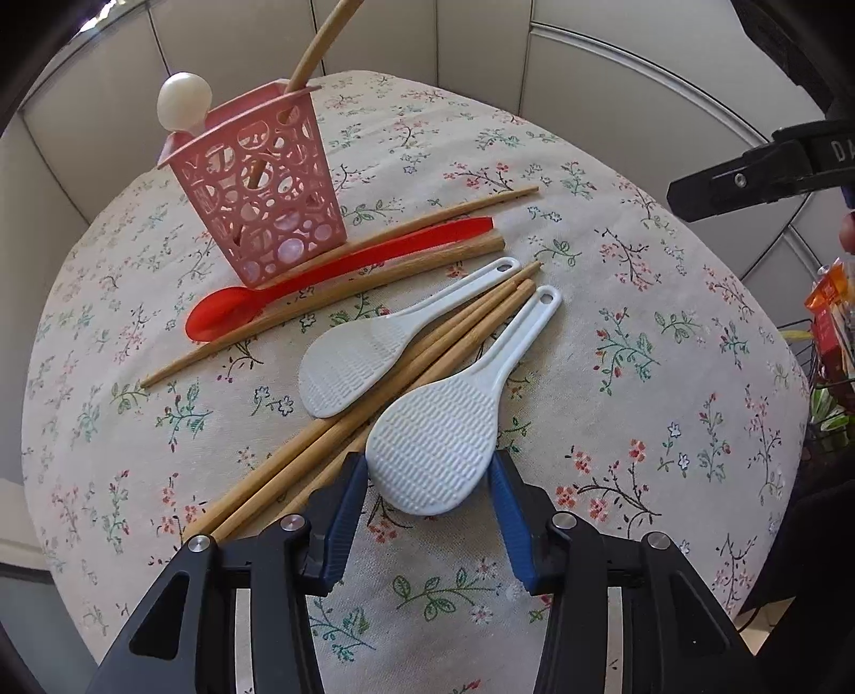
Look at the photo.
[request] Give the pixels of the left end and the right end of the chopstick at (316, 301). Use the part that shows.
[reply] (141, 386) and (504, 241)
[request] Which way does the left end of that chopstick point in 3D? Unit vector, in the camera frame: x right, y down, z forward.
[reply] [-0.93, 0.34, -0.16]
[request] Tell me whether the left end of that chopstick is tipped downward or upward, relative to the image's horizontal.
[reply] Downward.
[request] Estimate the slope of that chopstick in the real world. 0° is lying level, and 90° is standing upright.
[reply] 0 deg.
